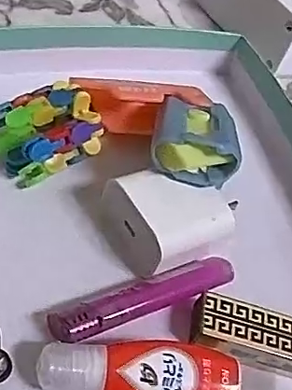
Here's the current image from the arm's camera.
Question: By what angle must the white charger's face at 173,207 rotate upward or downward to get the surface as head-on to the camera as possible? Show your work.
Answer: Normal (right, down, forward): (0.28, -0.60, -0.75)
Result: turn it down by 38 deg

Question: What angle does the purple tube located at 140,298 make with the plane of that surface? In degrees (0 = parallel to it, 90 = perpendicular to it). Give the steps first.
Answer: Ends: right 232,265; left 48,332
Axis, left to right (right, down, forward): (0.85, -0.26, 0.45)
Other normal: (0.28, -0.60, -0.75)
Result: 3 deg

